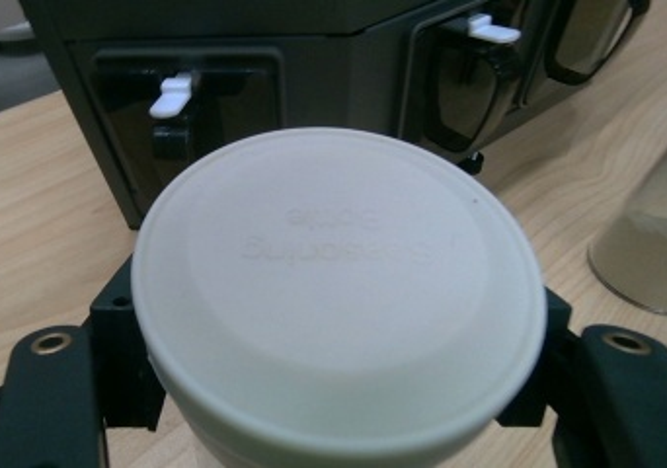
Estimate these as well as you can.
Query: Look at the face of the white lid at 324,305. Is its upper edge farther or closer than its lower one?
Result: Farther
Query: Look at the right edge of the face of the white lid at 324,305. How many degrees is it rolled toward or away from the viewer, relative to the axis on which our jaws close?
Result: 0 degrees
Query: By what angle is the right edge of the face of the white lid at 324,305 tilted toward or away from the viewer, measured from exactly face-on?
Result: Away by 8 degrees
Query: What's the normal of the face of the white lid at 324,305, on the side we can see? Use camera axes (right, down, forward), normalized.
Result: (0.12, -0.65, -0.75)
